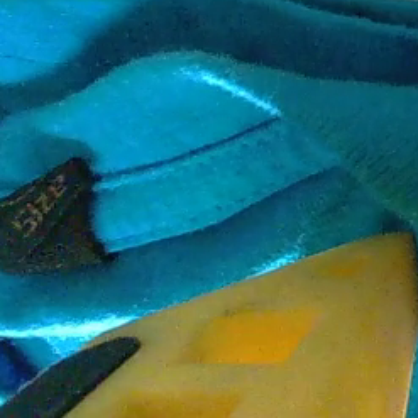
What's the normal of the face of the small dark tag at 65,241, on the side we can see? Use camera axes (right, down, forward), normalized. (-0.18, 0.47, -0.86)
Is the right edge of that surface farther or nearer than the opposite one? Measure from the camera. Nearer
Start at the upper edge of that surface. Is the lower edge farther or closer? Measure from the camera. Farther
